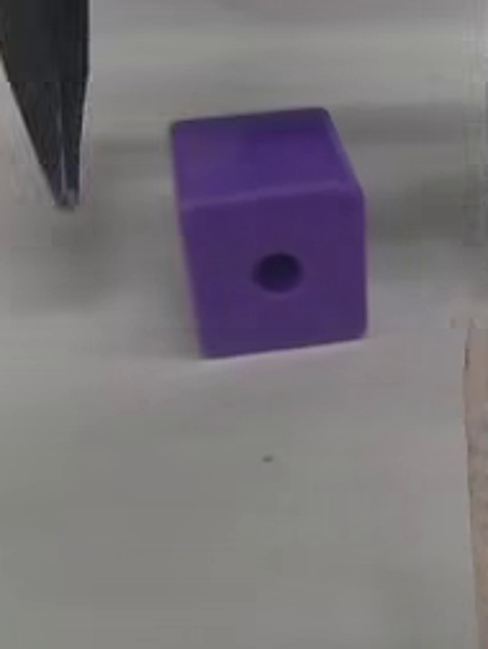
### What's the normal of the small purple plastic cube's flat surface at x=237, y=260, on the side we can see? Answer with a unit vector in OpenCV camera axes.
[0.06, 0.48, -0.87]

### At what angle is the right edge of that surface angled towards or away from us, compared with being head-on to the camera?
4° away.

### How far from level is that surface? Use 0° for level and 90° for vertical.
85°.

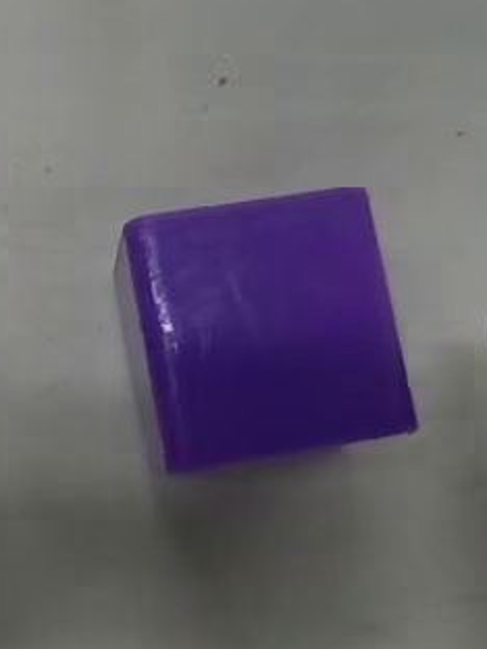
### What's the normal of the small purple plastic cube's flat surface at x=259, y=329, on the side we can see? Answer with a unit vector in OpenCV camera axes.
[0.14, -0.18, -0.97]

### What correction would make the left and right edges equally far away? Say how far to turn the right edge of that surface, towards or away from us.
Turn it 9° towards us.

